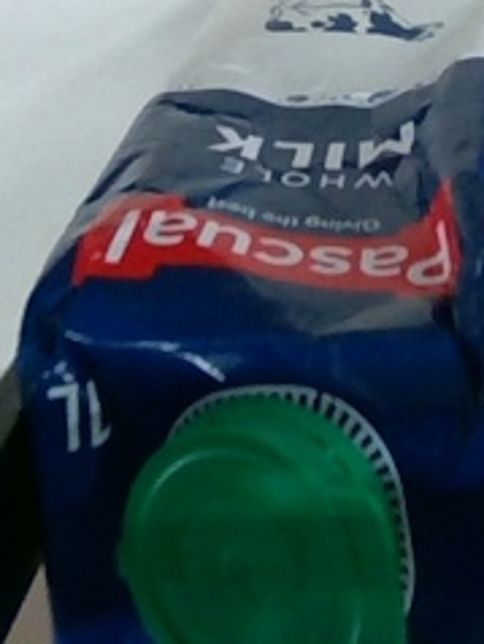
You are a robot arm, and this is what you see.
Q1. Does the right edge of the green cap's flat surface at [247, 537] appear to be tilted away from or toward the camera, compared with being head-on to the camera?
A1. toward

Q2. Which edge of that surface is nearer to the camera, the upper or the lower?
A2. upper

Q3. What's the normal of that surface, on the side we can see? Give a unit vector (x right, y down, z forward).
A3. (-0.19, 0.36, -0.91)

